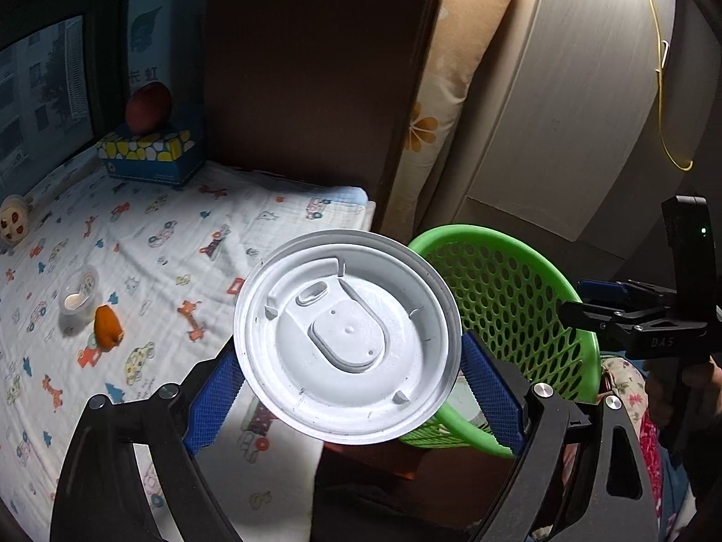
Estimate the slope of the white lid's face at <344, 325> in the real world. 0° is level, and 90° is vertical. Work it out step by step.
Normal (right, down, forward): [0.17, -0.52, -0.84]
Up: [0.13, -0.63, -0.77]
Result: 8 deg.
